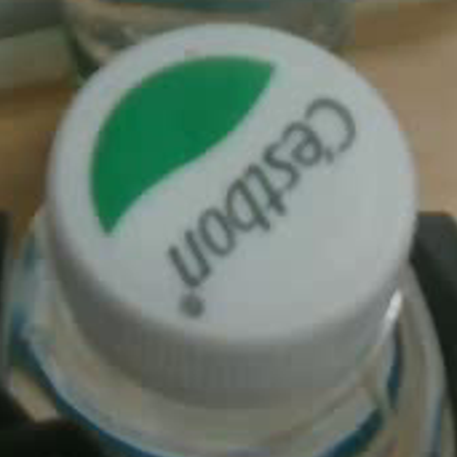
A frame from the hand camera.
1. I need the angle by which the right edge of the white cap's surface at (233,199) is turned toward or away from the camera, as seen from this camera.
3° away.
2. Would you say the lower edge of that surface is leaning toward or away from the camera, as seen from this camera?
Toward.
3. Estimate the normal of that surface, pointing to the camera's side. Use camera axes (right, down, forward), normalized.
[0.04, -0.51, -0.86]
